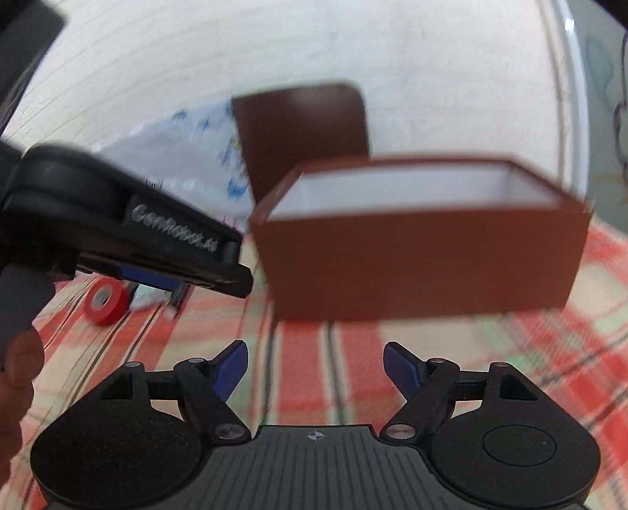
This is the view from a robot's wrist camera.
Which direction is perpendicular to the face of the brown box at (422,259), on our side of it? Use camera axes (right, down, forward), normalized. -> x=-0.20, y=0.54, z=-0.82
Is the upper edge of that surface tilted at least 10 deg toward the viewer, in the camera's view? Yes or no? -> yes
